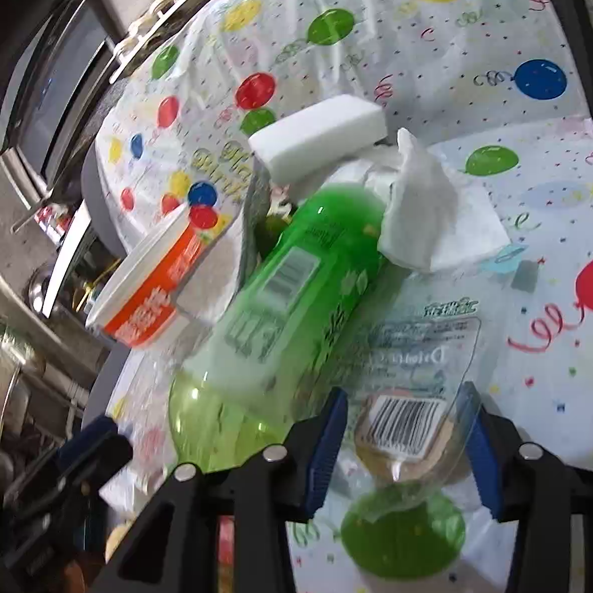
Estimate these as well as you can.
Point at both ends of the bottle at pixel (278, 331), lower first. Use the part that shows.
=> (201, 475) and (373, 195)
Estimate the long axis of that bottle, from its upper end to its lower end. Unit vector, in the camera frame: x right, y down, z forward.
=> x=-0.50, y=0.74, z=-0.44
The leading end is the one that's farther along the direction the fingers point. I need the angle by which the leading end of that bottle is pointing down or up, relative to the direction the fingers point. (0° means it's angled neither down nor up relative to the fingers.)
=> up by 41 degrees
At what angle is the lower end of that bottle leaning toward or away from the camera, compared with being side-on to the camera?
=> toward by 26 degrees
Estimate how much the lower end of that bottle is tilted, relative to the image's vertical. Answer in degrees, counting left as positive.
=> 32
